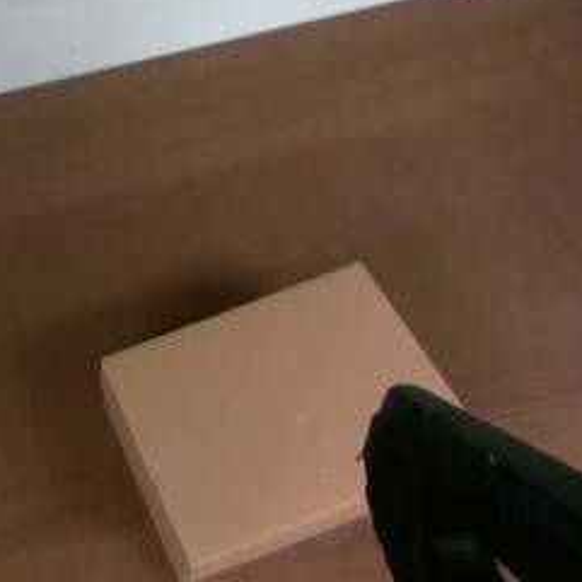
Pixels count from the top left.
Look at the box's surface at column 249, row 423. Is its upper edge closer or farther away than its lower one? Farther away.
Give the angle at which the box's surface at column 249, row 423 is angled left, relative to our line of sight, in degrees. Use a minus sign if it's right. -8
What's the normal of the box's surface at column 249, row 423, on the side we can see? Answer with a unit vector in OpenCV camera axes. (0.16, -0.44, -0.88)
